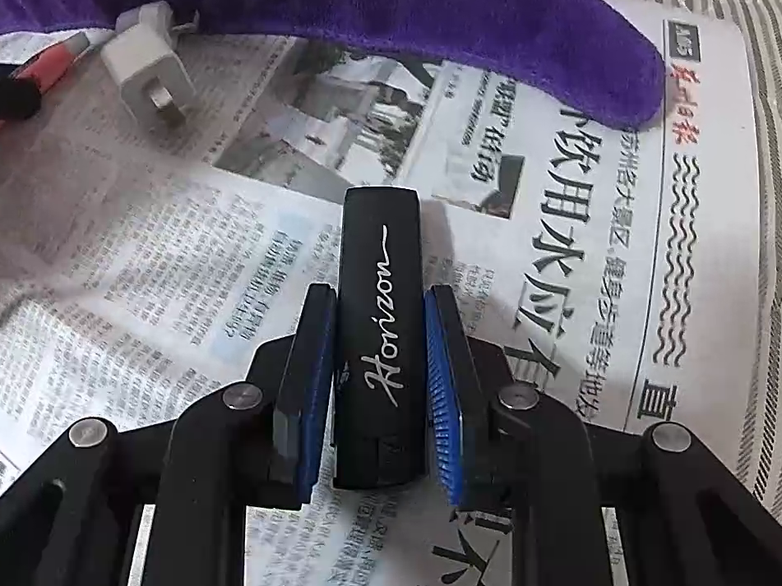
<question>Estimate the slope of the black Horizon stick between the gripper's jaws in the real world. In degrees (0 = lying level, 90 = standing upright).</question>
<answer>2°</answer>
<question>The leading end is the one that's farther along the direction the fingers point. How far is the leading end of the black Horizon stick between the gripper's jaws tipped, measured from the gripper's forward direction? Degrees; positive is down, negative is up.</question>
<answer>-43</answer>
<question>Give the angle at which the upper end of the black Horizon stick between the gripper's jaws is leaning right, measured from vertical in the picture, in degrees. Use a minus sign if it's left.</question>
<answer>0</answer>
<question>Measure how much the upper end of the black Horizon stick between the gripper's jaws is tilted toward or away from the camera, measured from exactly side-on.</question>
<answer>Away by 14°</answer>
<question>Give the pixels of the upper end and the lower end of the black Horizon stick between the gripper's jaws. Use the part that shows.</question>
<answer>(x=381, y=186) and (x=380, y=490)</answer>
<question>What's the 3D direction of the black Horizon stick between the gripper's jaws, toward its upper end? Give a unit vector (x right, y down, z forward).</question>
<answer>x=0.00, y=-0.95, z=0.32</answer>
